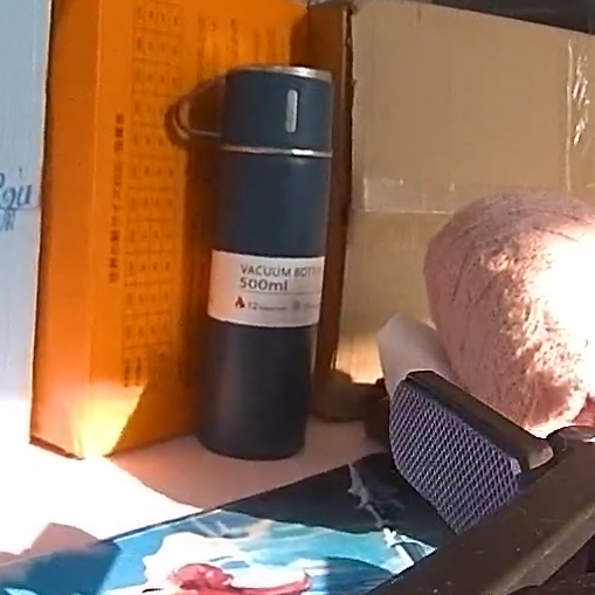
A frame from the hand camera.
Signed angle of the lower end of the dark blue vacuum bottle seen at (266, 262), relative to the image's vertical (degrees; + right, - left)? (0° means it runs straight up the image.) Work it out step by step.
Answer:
Ends: lower (244, 458); upper (283, 66)
Result: -6
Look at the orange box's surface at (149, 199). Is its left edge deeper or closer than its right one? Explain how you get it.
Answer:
Normal (right, down, forward): [0.81, 0.11, -0.57]
Result: closer
